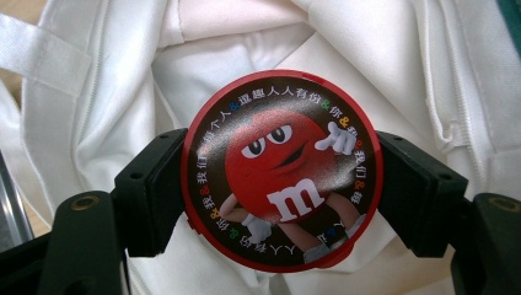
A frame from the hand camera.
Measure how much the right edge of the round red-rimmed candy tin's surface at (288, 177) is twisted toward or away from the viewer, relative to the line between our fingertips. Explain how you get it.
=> Normal (right, down, forward): (-0.01, -0.05, -1.00)
Line between the fingertips: (1.00, 0.00, 0.00)
Result: toward the viewer by 1°
